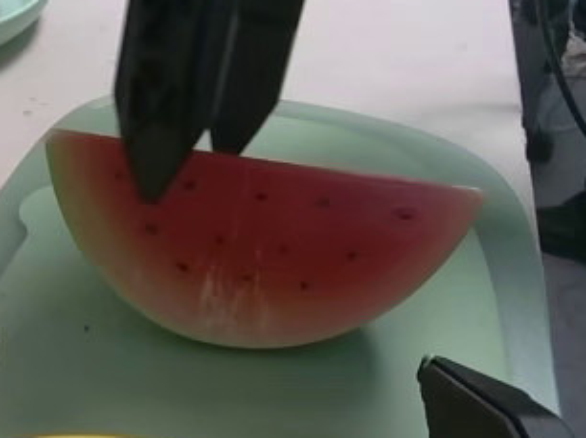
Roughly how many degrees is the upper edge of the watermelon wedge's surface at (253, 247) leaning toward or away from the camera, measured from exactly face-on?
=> toward by 19 deg
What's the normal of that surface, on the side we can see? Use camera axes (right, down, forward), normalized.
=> [0.03, 0.28, -0.96]
